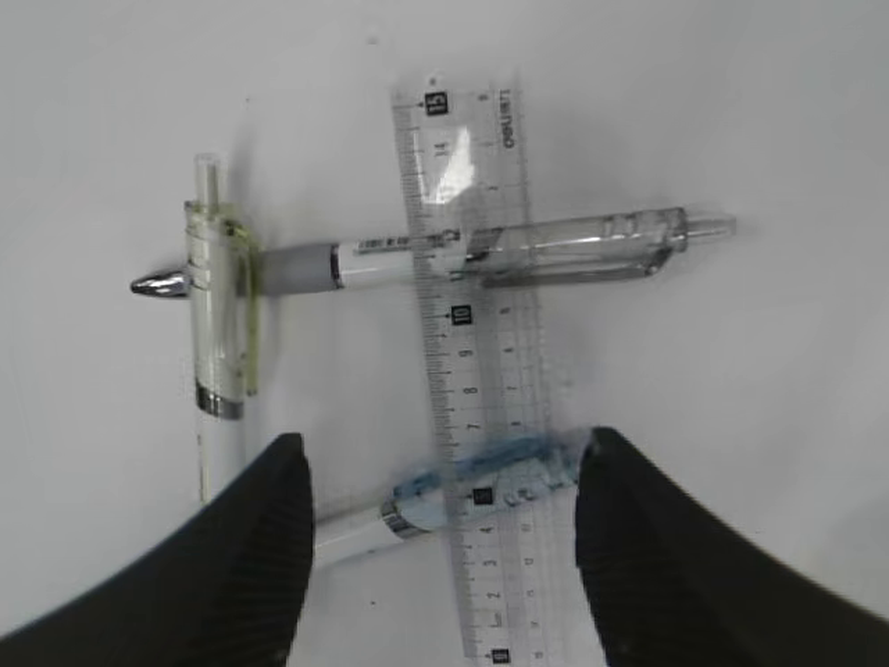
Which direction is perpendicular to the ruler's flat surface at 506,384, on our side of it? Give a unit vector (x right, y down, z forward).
(-0.09, 0.30, -0.95)

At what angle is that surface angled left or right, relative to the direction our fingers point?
7 deg left

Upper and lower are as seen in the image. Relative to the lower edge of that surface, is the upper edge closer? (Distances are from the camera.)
yes

